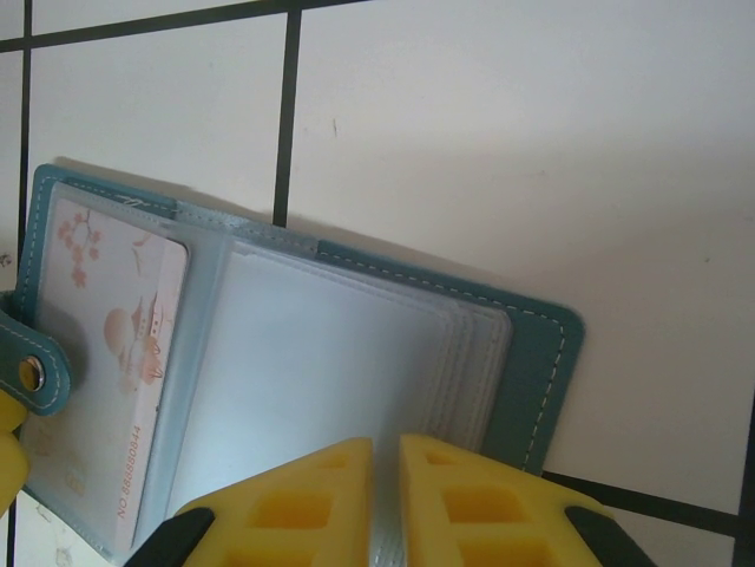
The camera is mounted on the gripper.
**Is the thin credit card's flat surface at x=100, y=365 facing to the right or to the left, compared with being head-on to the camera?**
Left.

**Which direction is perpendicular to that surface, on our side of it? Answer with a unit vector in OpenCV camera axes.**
(-0.42, 0.01, -0.91)

